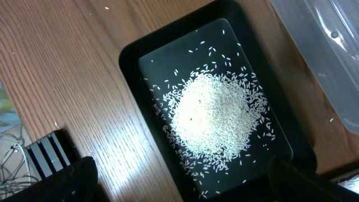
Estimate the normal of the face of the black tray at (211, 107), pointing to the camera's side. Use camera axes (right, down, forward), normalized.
x=-0.07, y=0.01, z=-1.00
